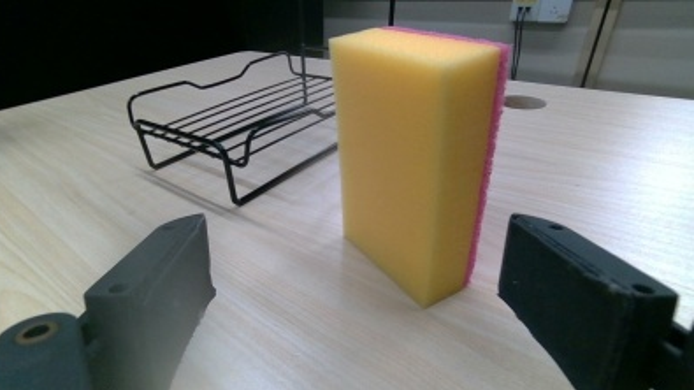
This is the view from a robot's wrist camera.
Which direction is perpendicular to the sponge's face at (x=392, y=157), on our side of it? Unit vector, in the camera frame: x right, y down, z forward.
(-0.84, 0.32, -0.45)
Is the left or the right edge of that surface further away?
Left.
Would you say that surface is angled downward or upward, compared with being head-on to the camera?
Down.
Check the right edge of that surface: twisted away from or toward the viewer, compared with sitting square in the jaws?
Toward.
